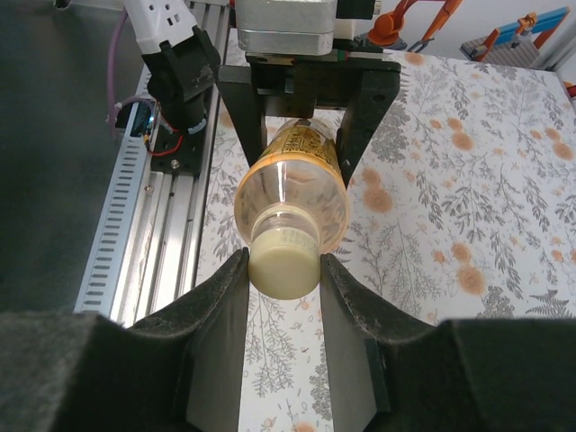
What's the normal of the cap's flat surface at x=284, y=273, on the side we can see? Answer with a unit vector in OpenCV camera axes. x=0.01, y=0.48, z=-0.88
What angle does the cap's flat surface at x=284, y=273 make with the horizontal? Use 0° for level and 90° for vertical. 57°
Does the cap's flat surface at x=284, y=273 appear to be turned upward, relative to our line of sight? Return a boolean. false
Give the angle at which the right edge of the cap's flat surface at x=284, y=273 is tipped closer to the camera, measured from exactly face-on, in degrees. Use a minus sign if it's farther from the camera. 0
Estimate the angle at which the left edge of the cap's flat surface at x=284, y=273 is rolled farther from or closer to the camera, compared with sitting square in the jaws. closer to the camera by 1°
